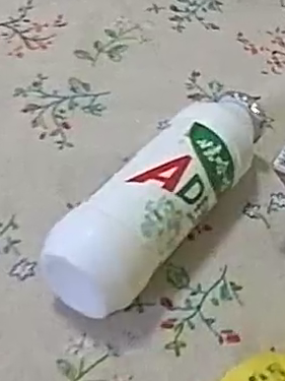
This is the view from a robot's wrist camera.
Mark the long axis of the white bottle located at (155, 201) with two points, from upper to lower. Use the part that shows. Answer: (254, 101) and (60, 304)
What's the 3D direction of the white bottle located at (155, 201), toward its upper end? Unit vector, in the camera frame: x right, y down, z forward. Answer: (0.59, -0.60, 0.53)
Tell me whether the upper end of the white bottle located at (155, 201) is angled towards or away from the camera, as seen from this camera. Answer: away from the camera
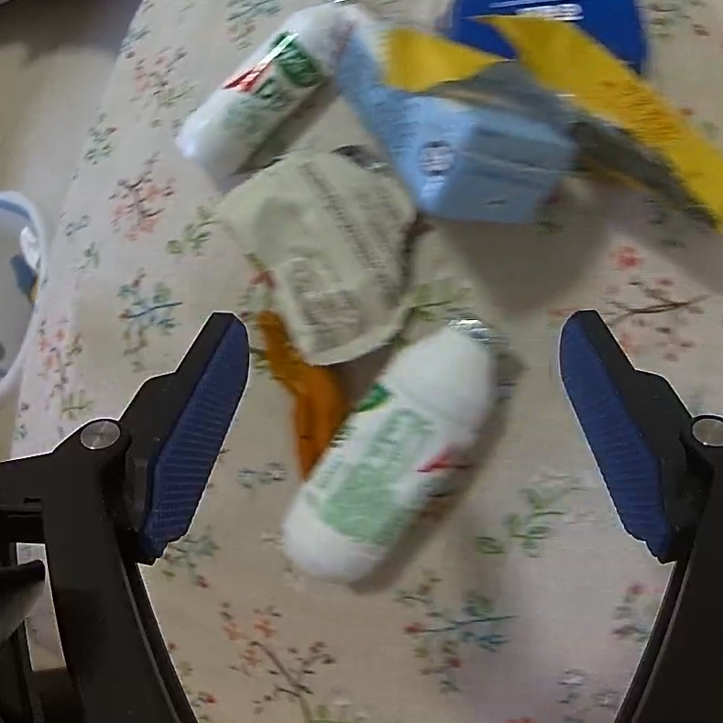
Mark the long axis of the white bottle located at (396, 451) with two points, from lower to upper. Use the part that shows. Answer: (303, 570) and (483, 325)
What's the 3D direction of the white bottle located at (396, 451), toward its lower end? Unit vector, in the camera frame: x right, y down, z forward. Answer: (-0.57, 0.82, 0.10)
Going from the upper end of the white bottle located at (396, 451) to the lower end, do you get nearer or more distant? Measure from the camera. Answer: more distant
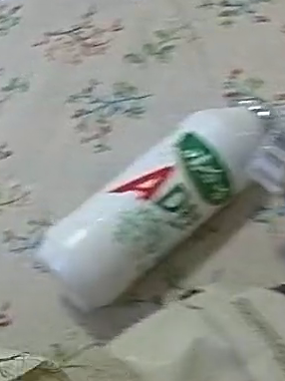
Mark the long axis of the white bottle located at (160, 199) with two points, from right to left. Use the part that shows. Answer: (261, 112) and (59, 288)
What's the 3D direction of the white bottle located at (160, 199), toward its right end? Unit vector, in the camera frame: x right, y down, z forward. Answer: (0.72, -0.64, 0.27)
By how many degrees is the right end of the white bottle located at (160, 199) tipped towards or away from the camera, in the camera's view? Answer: away from the camera by 17°
